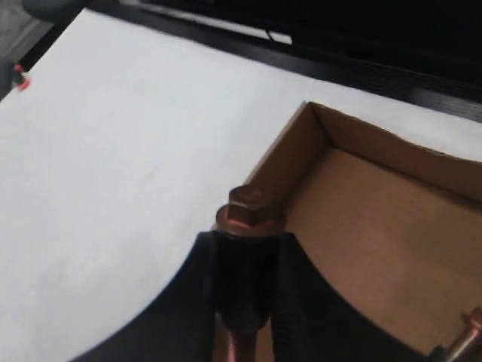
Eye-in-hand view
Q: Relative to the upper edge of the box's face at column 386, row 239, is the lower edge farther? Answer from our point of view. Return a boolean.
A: false
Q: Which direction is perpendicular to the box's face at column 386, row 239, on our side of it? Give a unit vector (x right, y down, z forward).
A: [-0.41, -0.43, -0.80]
